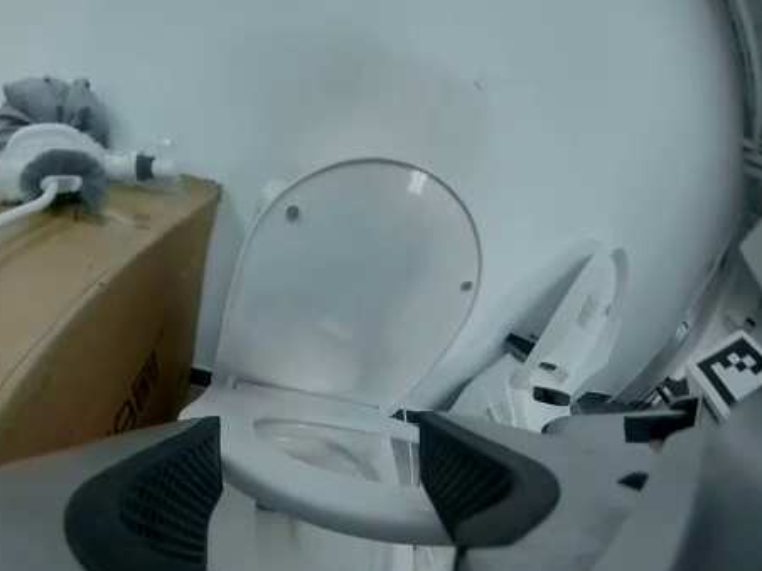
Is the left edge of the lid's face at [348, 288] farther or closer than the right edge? Closer
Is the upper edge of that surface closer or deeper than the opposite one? Closer
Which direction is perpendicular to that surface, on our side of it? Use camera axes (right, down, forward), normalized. x=0.29, y=0.43, z=-0.85
